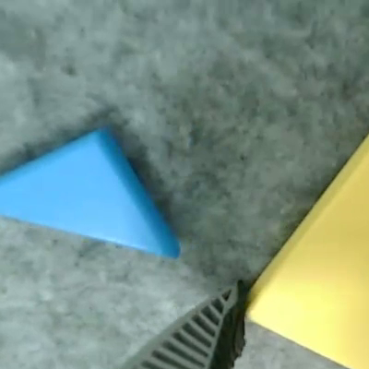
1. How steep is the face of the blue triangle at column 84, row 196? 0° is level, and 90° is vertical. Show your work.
Normal (right, down, forward): (-0.18, 0.33, -0.92)
Up: (-0.17, 0.39, -0.91)
Result: 3°
